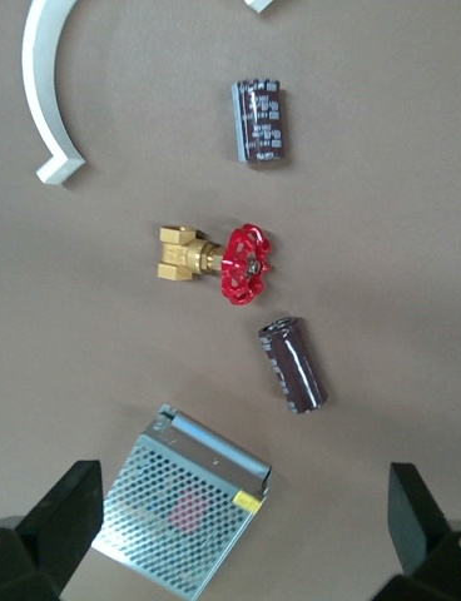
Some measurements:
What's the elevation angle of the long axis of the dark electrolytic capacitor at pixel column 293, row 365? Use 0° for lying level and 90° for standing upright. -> 5 degrees
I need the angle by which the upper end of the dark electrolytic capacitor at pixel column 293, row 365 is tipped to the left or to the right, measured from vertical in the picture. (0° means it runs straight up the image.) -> left by 21 degrees
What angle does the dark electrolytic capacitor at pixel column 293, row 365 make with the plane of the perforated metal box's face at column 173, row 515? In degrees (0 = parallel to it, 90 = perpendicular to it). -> 5 degrees
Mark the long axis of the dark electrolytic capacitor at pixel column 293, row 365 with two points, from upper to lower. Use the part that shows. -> column 276, row 320 and column 310, row 410
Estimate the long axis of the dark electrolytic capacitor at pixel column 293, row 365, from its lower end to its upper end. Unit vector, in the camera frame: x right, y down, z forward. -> (-0.36, -0.93, -0.06)
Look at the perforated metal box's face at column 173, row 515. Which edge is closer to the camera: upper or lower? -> upper
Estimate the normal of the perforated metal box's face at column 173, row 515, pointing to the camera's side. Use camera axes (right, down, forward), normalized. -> (-0.22, 0.24, -0.95)
